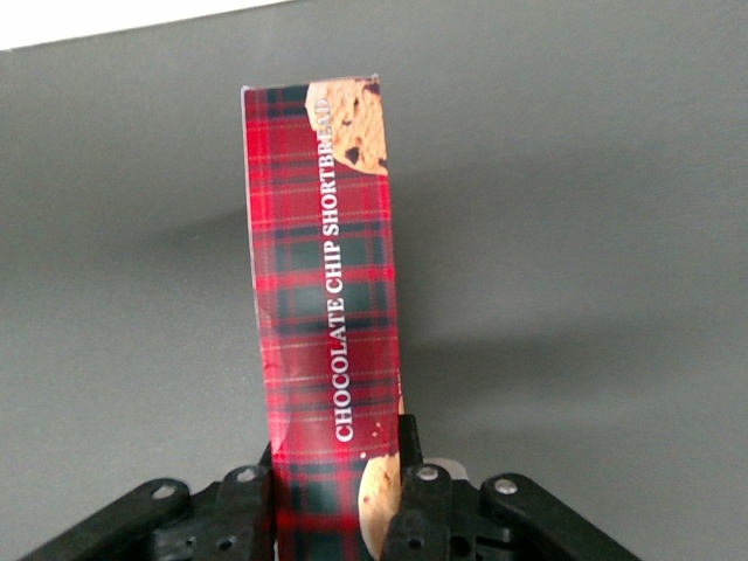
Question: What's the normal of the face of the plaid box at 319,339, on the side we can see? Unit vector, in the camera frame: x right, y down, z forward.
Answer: [0.00, -0.03, -1.00]

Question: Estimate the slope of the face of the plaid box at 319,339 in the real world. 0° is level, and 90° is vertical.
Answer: 7 deg.

